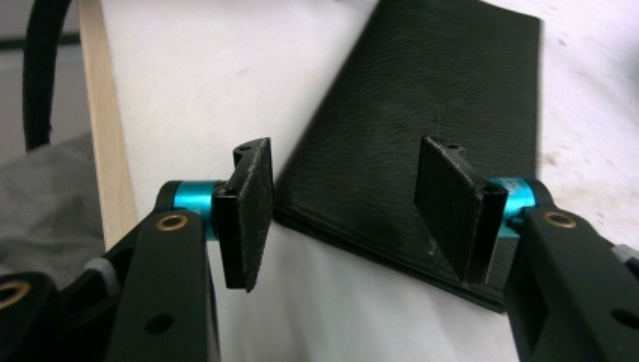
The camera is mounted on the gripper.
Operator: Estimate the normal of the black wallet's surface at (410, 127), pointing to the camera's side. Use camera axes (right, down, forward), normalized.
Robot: x=0.12, y=-0.53, z=-0.84
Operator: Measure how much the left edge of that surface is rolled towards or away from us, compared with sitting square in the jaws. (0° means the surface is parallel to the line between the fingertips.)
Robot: towards us by 6°
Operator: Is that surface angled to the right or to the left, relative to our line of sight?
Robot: to the right
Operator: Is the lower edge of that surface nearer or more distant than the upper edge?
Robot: nearer
